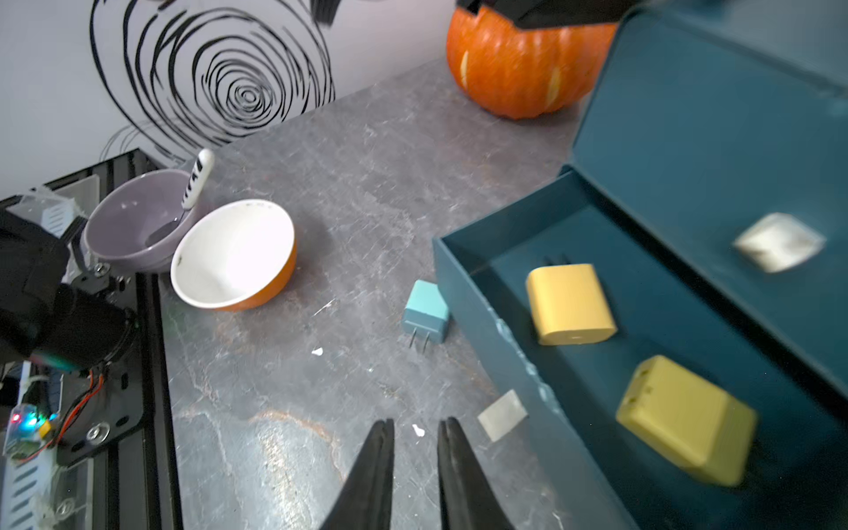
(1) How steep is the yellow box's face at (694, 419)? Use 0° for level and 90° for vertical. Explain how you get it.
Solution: Normal (right, down, forward): x=-0.09, y=-0.52, z=-0.85
Up: x=-0.04, y=-0.52, z=-0.85
Result: 3°.
